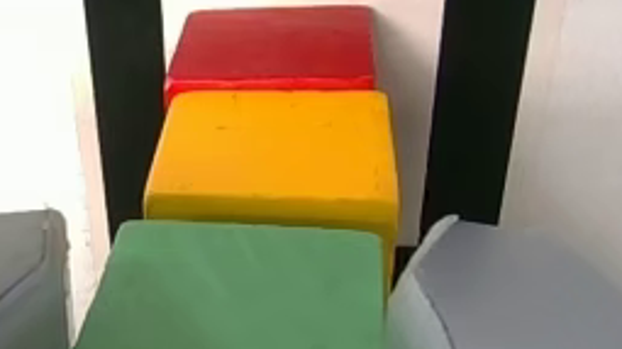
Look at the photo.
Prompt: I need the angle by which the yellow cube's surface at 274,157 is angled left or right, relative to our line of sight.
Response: 2 degrees right

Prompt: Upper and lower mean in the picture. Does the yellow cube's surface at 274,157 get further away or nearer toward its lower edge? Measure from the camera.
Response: nearer

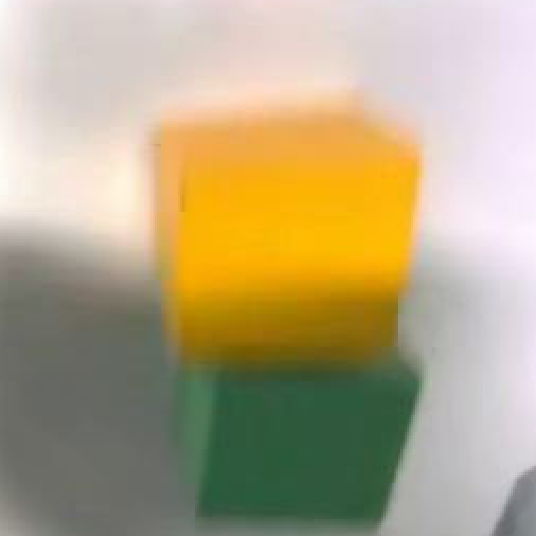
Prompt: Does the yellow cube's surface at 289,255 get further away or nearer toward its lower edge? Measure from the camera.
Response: further away

